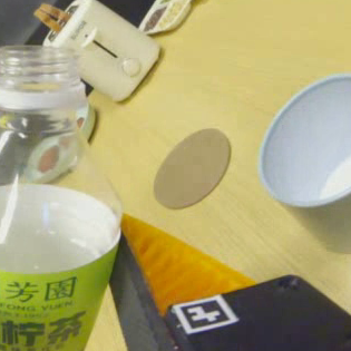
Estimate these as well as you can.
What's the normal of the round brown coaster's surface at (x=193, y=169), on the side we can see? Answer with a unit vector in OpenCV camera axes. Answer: x=-0.66, y=-0.53, z=-0.53
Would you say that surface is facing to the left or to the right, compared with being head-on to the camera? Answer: Left
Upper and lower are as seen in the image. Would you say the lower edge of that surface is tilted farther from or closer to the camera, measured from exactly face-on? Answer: Closer
